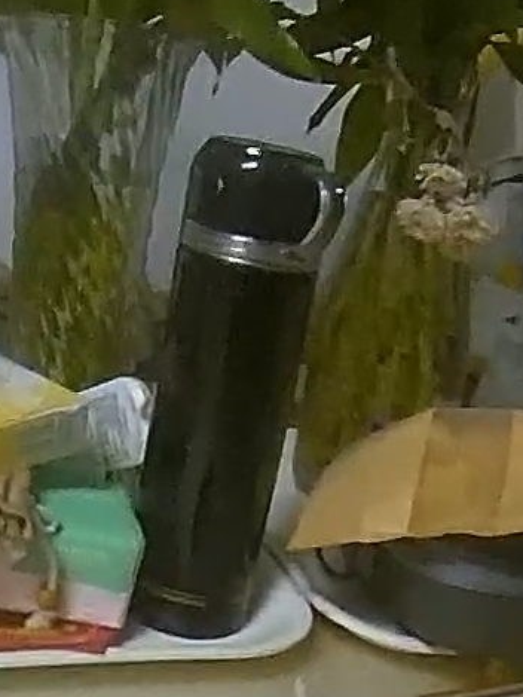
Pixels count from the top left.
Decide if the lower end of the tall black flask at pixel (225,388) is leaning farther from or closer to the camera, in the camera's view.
Farther.

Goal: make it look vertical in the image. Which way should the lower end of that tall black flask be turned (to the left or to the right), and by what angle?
Turn it 10 deg right.

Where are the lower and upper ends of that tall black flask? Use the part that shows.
(178,634) and (266,144)

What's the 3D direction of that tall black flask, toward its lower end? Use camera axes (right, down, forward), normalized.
(-0.19, 0.95, 0.26)

